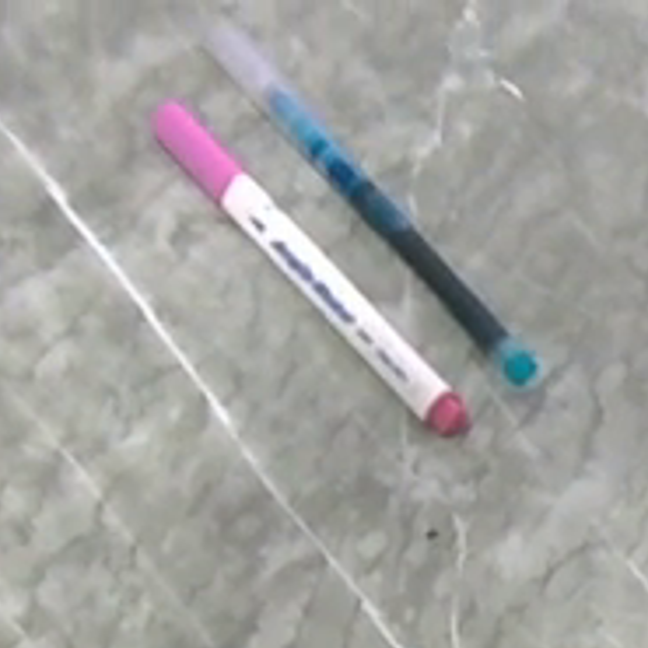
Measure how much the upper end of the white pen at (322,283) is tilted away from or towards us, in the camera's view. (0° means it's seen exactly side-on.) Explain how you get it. Ends: upper (158,110); lower (463,432)
Axis, lower to upper (right, down, forward): x=-0.58, y=-0.65, z=0.49
Result: 31 deg away from us
